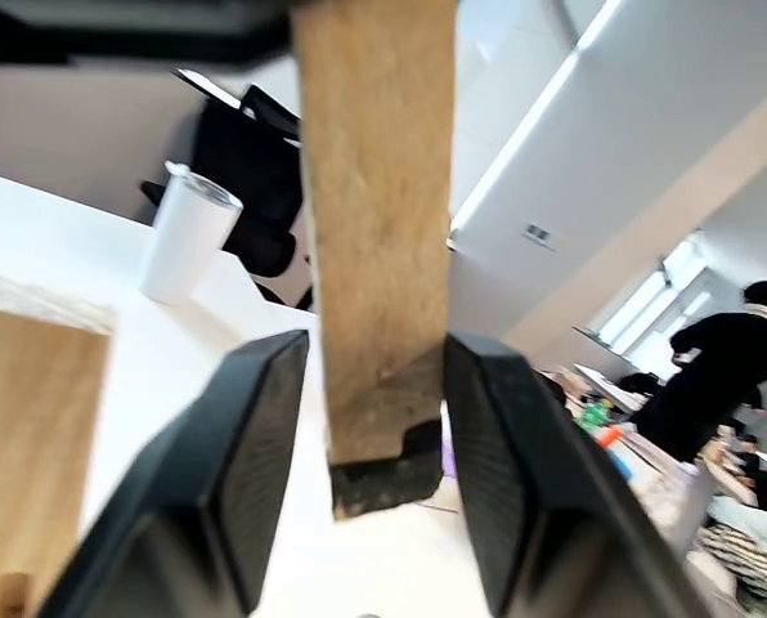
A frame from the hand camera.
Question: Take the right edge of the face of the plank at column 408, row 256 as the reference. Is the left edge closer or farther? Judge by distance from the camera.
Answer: Closer.

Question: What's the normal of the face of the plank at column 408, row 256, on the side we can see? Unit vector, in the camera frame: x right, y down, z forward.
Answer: (0.19, 0.19, -0.96)

